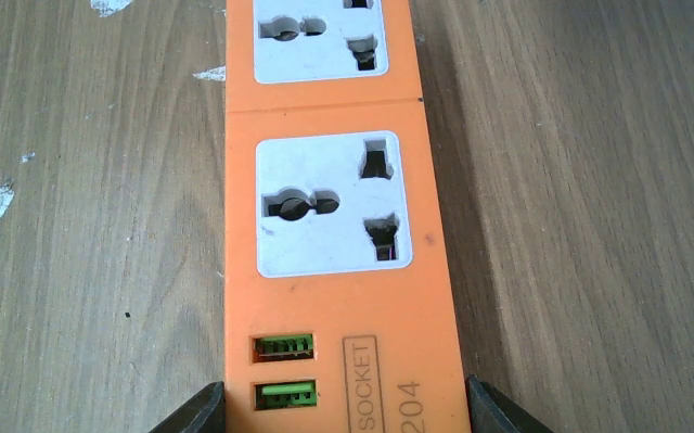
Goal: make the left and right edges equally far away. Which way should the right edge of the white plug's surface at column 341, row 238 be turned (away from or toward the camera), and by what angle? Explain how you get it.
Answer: Normal (right, down, forward): [0.01, -0.37, -0.93]
Result: 0°.
